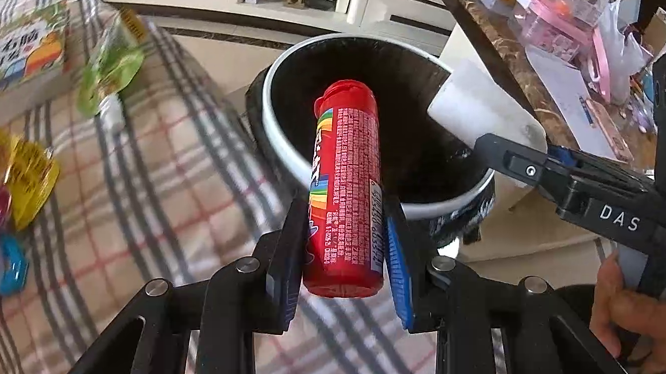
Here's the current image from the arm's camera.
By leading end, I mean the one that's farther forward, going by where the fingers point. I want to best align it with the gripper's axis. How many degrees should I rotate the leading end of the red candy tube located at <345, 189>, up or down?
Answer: Turn it down by 38°.
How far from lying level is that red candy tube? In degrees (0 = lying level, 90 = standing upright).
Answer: 6°.
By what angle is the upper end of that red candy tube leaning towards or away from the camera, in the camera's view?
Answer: Away from the camera by 29°.
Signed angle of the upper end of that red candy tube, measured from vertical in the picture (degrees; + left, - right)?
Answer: -2
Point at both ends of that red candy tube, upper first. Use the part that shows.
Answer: <349, 79> and <342, 298>
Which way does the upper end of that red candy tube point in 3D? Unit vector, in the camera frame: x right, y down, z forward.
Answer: (0.05, -0.90, 0.43)
